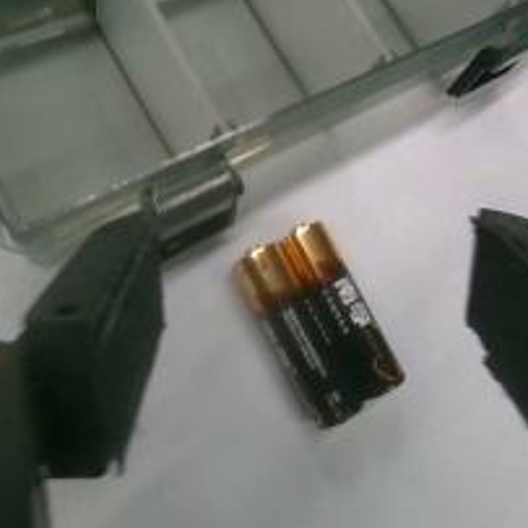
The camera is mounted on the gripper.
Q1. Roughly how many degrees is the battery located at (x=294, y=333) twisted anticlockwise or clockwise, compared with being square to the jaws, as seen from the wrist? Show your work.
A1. Ends: upper (x=249, y=250); lower (x=342, y=422)
Axis, lower to upper (right, down, forward): x=-0.48, y=-0.87, z=0.08
Fingers: x=0.00, y=-0.38, z=0.93
Result: 32 deg anticlockwise

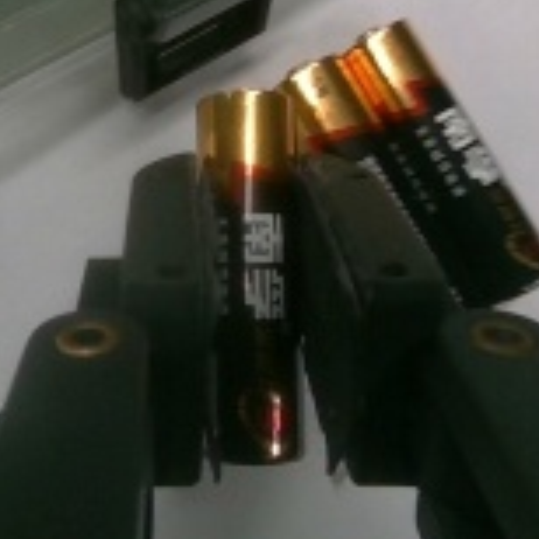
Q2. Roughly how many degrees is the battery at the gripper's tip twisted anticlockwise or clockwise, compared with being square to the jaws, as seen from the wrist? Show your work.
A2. Ends: upper (x=242, y=92); lower (x=262, y=463)
Axis, lower to upper (right, down, forward): x=-0.05, y=-1.00, z=0.03
Fingers: x=-0.11, y=-0.42, z=0.90
Result: 2 deg anticlockwise

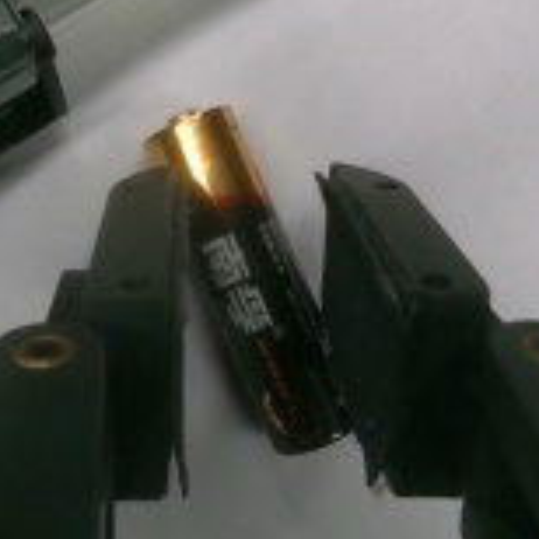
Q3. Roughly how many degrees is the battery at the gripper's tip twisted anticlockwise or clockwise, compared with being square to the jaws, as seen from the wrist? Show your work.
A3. Ends: upper (x=195, y=109); lower (x=308, y=451)
Axis, lower to upper (right, down, forward): x=-0.31, y=-0.94, z=-0.14
Fingers: x=-0.11, y=-0.41, z=0.91
Result: 19 deg anticlockwise

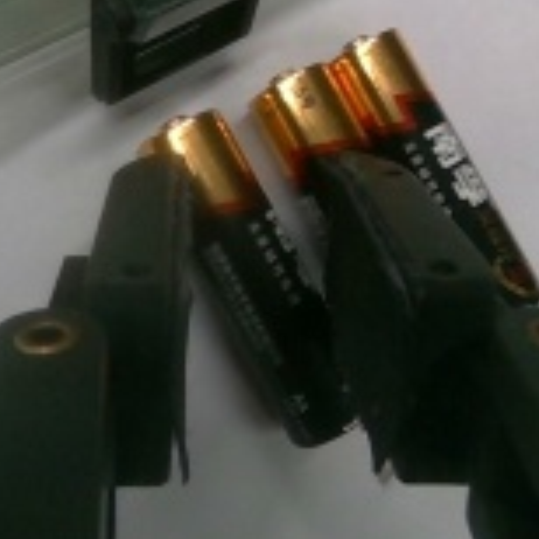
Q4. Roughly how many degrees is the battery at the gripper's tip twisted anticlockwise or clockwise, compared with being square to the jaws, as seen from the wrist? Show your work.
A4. Ends: upper (x=193, y=111); lower (x=322, y=443)
Axis, lower to upper (right, down, forward): x=-0.36, y=-0.93, z=-0.06
Fingers: x=-0.11, y=-0.42, z=0.90
Result: 23 deg anticlockwise

